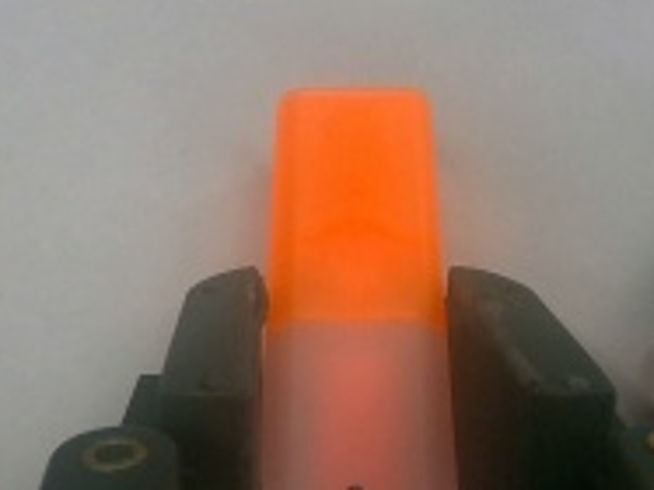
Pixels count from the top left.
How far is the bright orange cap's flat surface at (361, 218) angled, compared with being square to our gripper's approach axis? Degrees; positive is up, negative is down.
39
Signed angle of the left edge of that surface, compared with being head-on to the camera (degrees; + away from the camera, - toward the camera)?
-3
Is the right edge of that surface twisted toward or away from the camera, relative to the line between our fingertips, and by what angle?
toward the camera by 2 deg
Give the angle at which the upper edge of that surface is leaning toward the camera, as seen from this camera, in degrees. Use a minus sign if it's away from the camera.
-30
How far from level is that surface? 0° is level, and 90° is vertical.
4 deg
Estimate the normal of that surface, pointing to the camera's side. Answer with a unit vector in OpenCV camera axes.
x=0.01, y=-0.47, z=-0.88
